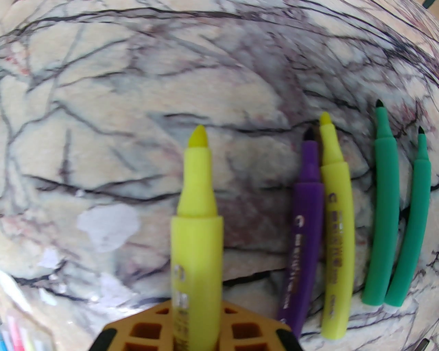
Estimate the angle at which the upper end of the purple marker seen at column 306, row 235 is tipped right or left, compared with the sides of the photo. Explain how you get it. Ends: upper column 309, row 127; lower column 286, row 338
Result: 6 degrees right
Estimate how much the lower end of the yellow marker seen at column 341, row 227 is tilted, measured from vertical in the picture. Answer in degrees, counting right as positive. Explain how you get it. Ends: lower column 331, row 339; upper column 324, row 112
Result: 2
